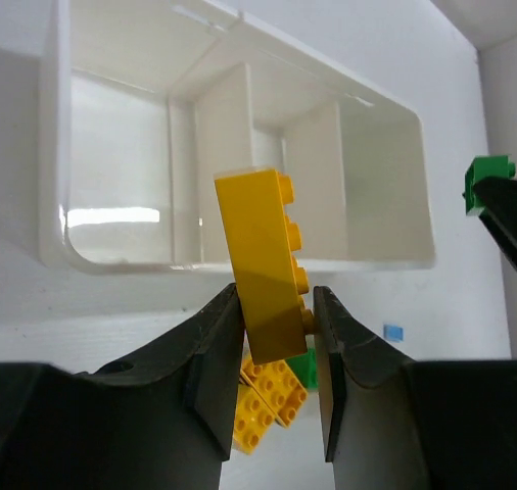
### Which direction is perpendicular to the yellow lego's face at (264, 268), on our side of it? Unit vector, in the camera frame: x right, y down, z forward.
(0.03, 0.22, -0.97)

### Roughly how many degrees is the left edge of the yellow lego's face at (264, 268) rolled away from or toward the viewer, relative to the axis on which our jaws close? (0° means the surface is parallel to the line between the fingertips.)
Toward the viewer by 8 degrees

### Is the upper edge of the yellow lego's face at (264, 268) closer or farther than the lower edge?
Closer

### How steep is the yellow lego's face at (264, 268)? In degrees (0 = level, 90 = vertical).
43 degrees

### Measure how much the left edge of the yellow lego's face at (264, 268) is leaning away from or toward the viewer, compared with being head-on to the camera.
Toward the viewer by 3 degrees

